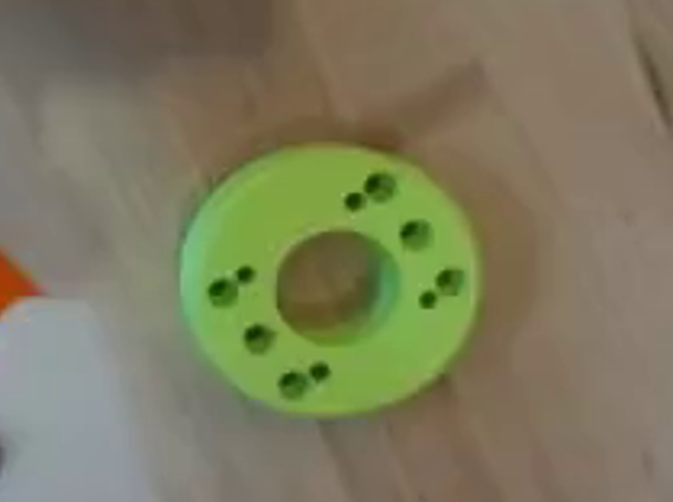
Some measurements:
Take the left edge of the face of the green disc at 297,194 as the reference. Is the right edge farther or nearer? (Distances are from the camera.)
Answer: Farther.
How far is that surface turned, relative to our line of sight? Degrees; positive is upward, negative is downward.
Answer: -8
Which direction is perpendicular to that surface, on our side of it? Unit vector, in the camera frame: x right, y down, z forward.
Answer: (0.34, 0.18, -0.92)
